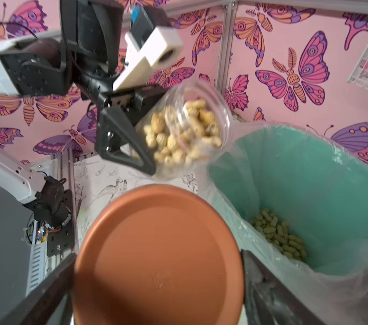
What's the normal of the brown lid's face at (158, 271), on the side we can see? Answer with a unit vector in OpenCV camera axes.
x=0.18, y=-0.16, z=-0.97
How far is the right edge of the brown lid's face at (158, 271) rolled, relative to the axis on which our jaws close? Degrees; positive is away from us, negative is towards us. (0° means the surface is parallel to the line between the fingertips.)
3
